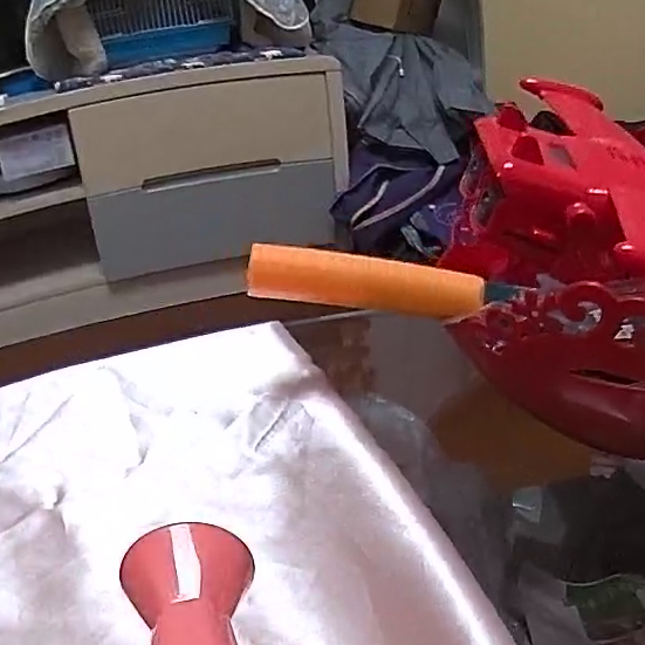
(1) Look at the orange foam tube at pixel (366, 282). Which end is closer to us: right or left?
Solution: Left.
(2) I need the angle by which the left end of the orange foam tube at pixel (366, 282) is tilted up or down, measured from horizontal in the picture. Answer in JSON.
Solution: {"direction": "up", "degrees": 8}
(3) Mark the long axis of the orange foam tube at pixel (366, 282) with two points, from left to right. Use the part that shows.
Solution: (248, 270) and (484, 302)
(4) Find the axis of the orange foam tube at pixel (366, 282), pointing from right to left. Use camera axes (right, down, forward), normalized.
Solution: x=-0.99, y=-0.10, z=-0.10
